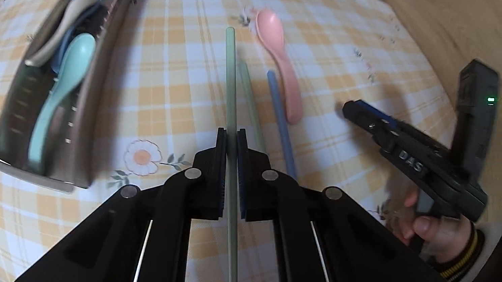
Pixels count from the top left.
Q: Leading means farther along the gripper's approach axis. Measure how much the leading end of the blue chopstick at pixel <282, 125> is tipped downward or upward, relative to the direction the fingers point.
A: 40 deg up
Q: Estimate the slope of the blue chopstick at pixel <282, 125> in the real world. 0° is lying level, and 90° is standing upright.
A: 0 deg
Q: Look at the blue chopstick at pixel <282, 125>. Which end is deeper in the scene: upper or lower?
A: Upper
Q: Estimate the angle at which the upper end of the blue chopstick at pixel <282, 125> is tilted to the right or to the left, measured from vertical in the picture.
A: 12 deg left
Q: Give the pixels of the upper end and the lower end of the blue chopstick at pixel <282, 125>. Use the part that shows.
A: <269, 70> and <292, 180>
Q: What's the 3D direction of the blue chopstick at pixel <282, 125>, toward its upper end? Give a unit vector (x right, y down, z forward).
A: (-0.13, -0.95, 0.30)
